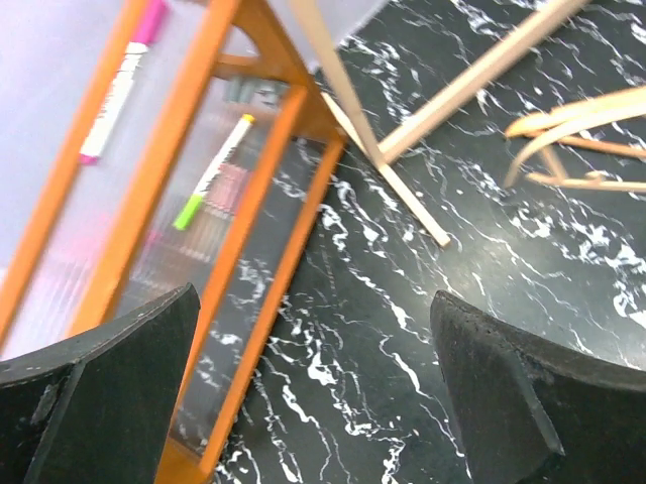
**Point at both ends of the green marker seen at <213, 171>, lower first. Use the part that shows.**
<177, 229> and <250, 114>

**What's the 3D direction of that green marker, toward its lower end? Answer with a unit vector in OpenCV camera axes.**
x=-0.54, y=0.84, z=-0.01

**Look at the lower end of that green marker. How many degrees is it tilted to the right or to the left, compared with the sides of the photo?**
32 deg to the left

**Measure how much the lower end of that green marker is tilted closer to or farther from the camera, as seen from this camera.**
1 deg closer to the camera

